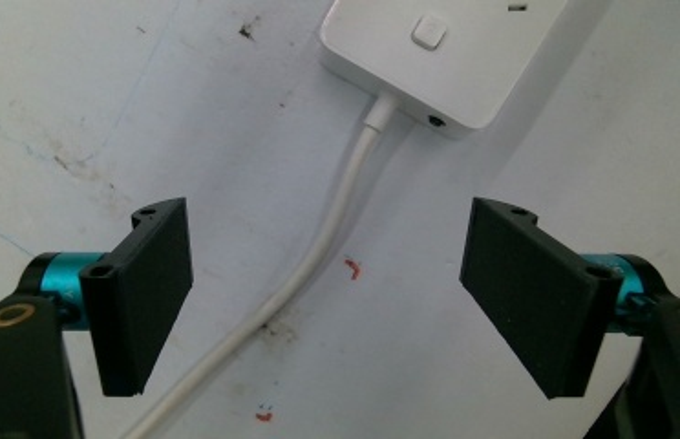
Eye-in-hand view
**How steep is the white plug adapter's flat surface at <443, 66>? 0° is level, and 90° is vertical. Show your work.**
Normal (right, down, forward): x=0.02, y=0.05, z=-1.00
Up: x=0.02, y=0.04, z=-1.00
Result: 1 degree

